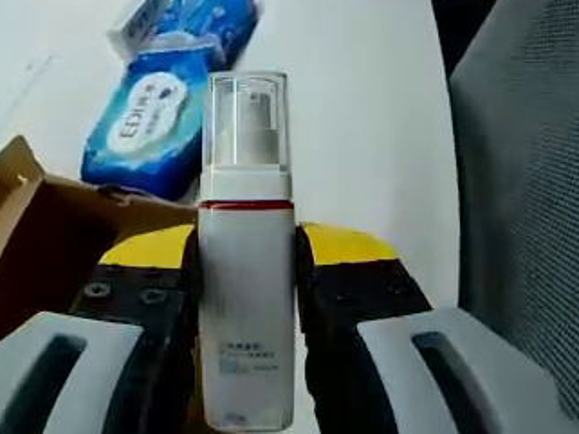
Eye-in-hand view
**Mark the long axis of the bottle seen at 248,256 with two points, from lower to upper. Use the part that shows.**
245,433 and 251,72

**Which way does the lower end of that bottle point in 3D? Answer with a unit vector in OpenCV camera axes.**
x=0.00, y=1.00, z=0.02

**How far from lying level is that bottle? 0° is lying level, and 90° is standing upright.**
25°

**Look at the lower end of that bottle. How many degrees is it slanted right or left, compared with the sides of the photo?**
left by 1°

